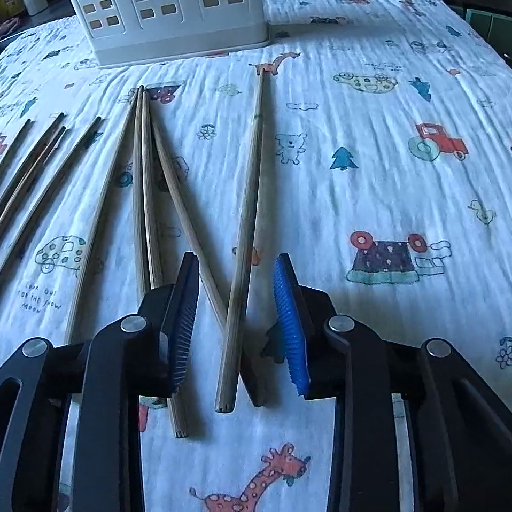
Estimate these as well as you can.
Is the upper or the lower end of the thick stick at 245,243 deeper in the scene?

Upper.

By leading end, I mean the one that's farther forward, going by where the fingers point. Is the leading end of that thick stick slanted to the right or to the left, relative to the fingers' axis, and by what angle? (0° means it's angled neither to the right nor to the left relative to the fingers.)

8 deg right.

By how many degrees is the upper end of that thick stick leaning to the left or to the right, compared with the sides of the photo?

6 deg right.

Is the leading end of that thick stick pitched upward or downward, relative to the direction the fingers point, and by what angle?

34 deg up.

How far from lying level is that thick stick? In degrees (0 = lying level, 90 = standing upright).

1 deg.

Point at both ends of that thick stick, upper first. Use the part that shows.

262,71 and 224,413

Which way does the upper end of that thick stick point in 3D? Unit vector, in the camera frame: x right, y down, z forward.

x=0.08, y=-0.88, z=0.47

